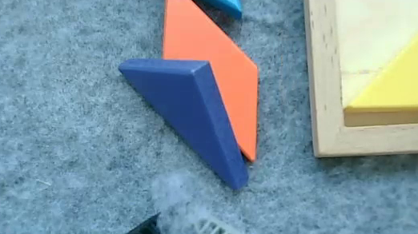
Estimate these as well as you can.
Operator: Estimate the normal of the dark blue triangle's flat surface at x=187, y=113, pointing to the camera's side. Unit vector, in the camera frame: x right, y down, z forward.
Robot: (-0.67, 0.54, -0.52)
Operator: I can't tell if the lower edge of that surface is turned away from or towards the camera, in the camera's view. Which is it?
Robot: Away from the camera.
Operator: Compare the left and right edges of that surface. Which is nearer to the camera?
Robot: The right edge.
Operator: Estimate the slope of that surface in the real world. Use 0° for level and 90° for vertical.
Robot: 63 deg.
